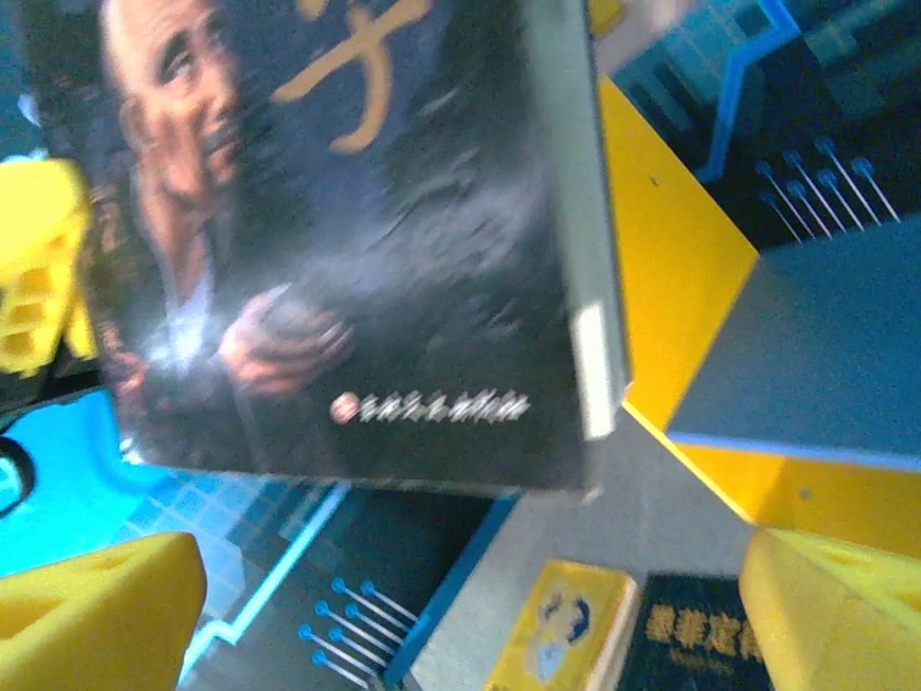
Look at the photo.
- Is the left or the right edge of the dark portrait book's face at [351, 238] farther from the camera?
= Left
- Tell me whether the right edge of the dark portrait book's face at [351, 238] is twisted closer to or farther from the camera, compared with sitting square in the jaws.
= Closer
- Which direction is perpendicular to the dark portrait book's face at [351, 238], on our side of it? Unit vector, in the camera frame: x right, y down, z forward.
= (-0.49, 0.19, -0.85)
